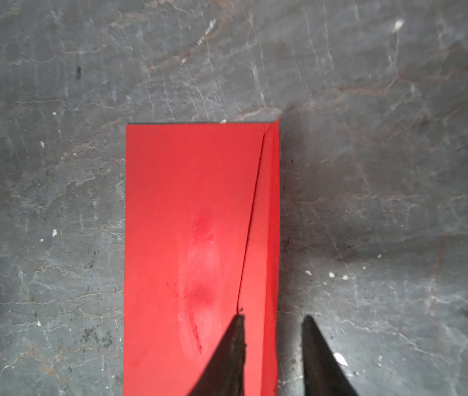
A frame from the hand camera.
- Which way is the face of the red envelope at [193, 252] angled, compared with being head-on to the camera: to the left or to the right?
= left
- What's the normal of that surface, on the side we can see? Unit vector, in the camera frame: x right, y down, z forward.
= [-0.42, 0.02, -0.91]
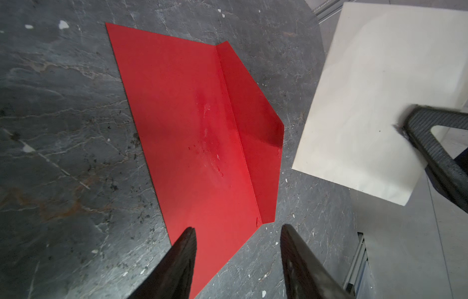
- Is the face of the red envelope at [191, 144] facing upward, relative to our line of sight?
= yes
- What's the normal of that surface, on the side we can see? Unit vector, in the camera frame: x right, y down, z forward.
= [0.67, -0.12, -0.73]
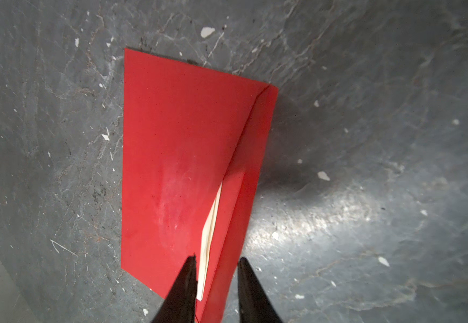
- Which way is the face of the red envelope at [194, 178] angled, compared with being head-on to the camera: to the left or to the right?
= left
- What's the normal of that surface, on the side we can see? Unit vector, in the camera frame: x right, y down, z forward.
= [-0.33, 0.27, -0.91]
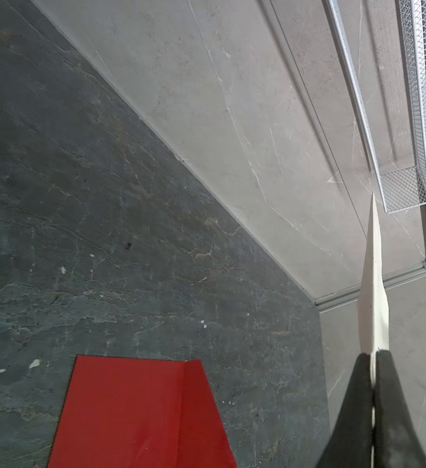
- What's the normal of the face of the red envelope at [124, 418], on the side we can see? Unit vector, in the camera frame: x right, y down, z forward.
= [0.80, -0.31, -0.52]
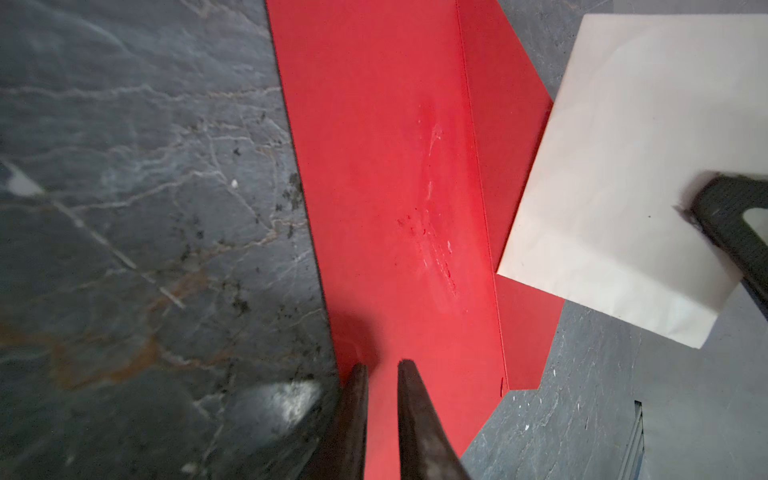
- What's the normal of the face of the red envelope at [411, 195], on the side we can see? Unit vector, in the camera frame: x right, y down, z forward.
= [0.63, 0.00, -0.77]
